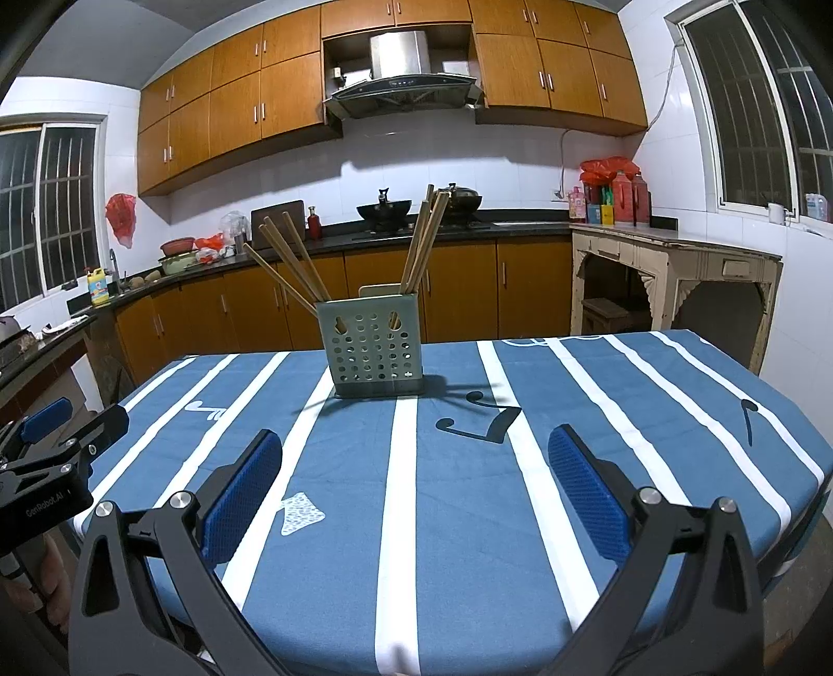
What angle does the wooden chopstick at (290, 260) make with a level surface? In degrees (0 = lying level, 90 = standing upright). 64°
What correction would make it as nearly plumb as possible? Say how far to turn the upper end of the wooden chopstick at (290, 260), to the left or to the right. turn it right by 25°
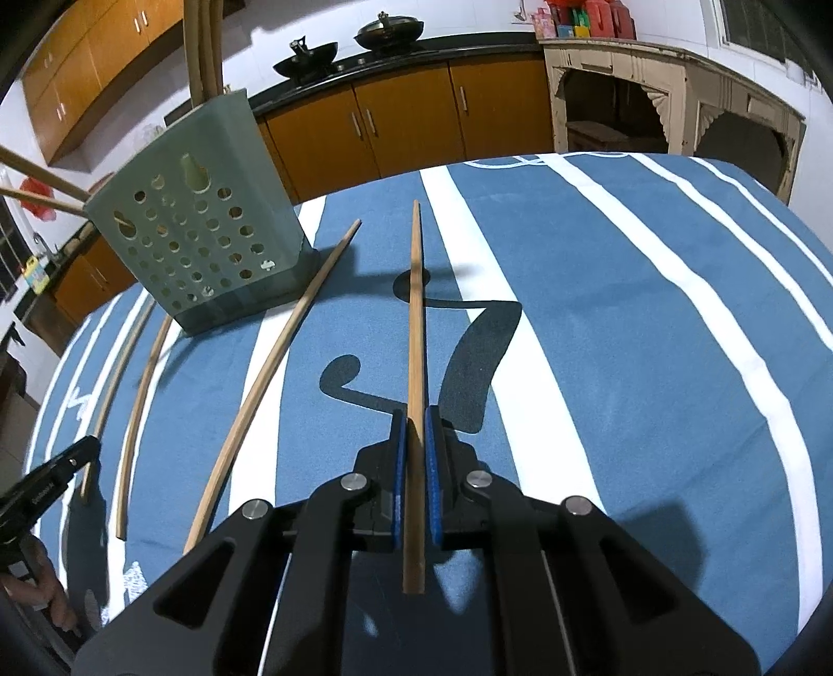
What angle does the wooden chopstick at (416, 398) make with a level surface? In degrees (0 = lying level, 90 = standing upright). 1°
